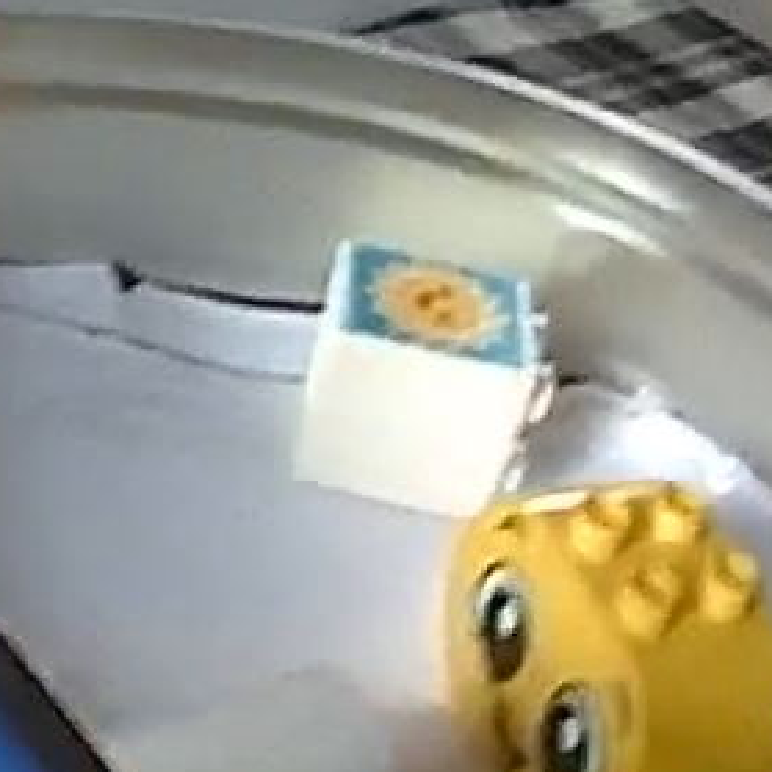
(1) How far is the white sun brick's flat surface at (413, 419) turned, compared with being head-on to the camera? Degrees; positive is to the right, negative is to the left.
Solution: -1
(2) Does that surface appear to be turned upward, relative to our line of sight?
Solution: no
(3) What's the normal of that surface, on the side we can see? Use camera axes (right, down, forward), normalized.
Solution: (-0.03, 0.50, -0.86)
